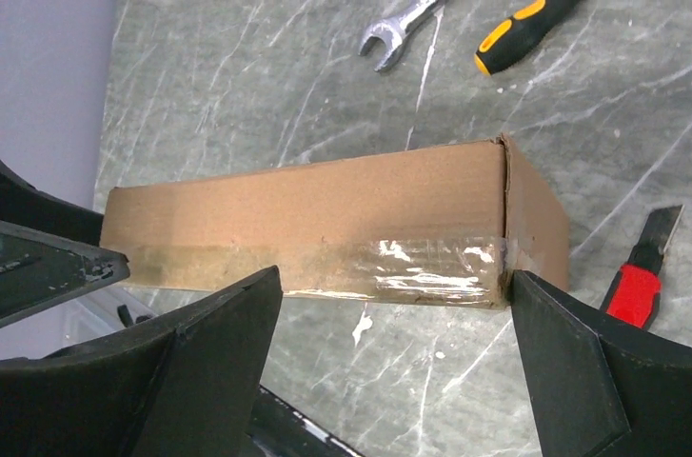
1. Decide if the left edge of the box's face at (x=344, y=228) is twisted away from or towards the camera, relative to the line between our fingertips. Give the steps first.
Normal (right, down, forward): (-0.57, -0.19, -0.80)
Line between the fingertips: (0.99, 0.00, -0.16)
Result: Away
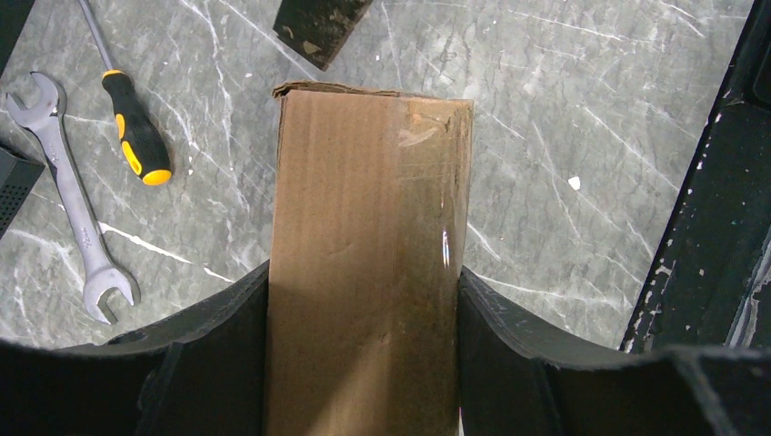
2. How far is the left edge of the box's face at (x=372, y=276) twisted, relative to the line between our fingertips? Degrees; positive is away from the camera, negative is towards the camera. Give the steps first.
Normal (right, down, forward): (0.04, -0.10, -0.99)
Line between the fingertips: (1.00, 0.01, 0.00)
Result: -2
